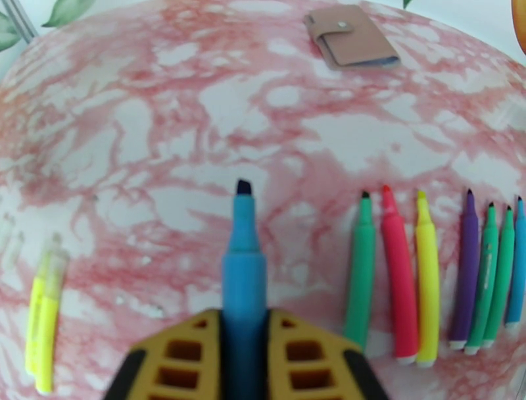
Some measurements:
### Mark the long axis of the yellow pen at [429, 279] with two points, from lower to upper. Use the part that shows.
[426, 367] and [419, 191]

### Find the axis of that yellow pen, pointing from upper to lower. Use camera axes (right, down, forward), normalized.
x=-0.05, y=0.91, z=-0.40

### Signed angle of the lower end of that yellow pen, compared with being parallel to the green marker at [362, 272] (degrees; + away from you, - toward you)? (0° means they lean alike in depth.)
2

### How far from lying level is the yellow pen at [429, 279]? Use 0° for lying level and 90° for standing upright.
2 deg

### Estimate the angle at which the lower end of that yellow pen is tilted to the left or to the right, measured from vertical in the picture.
right by 2 deg

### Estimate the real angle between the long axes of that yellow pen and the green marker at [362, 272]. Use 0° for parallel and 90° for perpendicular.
5 deg

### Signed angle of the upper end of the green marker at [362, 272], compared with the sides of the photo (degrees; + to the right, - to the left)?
4

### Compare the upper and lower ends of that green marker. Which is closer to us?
lower

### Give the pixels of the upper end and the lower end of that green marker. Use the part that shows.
[364, 191] and [352, 350]

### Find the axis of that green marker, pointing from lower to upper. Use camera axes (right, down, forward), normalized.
x=0.14, y=-0.92, z=0.38

